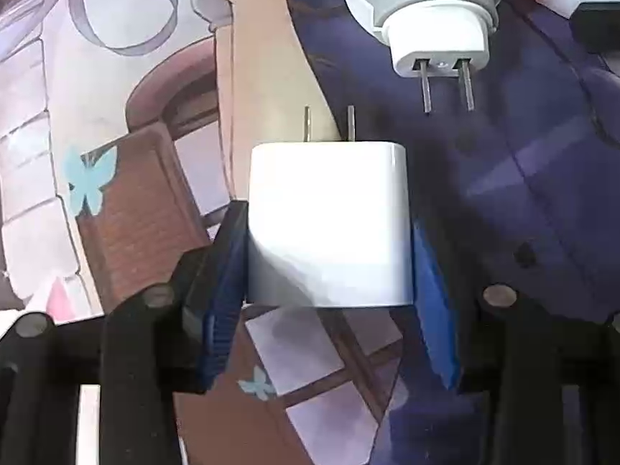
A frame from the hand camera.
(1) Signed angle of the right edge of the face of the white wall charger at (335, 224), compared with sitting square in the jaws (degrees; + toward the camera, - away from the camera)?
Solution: 4
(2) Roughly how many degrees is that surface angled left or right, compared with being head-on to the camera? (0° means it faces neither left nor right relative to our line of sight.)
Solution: 3° left
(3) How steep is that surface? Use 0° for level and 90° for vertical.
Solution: 3°
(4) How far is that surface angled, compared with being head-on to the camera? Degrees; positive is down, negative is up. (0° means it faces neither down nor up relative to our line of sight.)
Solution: -11
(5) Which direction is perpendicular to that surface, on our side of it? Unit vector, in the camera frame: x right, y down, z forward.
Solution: (-0.10, -0.18, -0.98)
